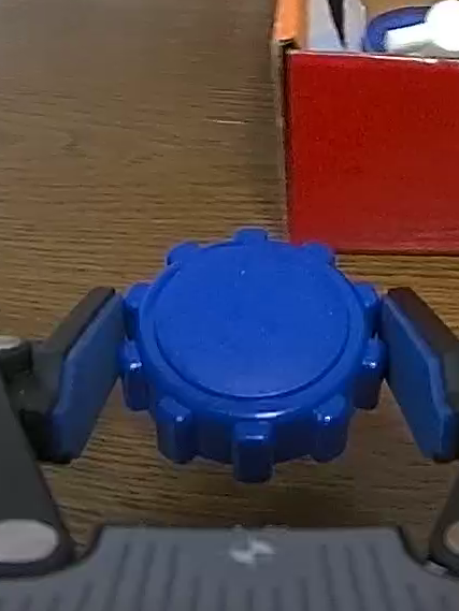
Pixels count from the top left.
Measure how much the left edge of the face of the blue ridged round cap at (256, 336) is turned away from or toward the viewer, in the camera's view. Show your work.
Normal (right, down, forward): x=-0.06, y=-0.64, z=-0.76
Result: away by 3 deg

